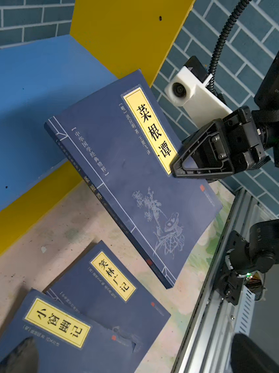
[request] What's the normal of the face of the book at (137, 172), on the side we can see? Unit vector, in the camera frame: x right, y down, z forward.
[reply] (0.55, -0.29, -0.78)
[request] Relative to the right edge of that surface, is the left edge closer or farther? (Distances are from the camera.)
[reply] closer
